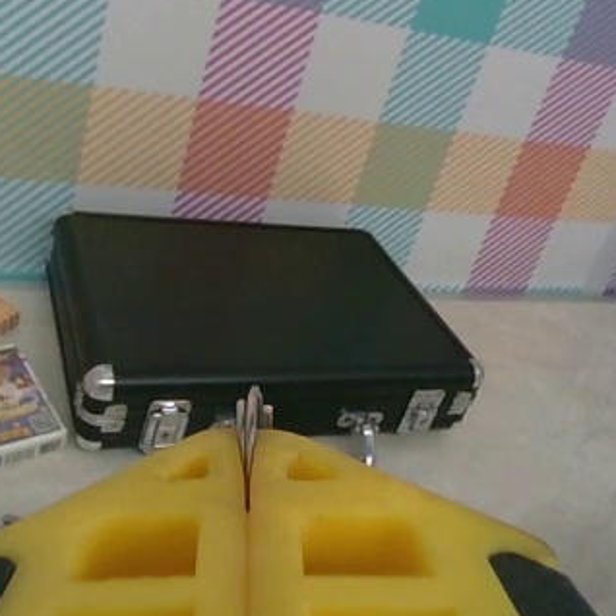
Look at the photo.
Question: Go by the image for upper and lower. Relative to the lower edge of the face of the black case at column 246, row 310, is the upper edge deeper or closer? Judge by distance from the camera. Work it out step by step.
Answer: Normal (right, down, forward): x=0.29, y=-0.80, z=-0.53
Result: Deeper.

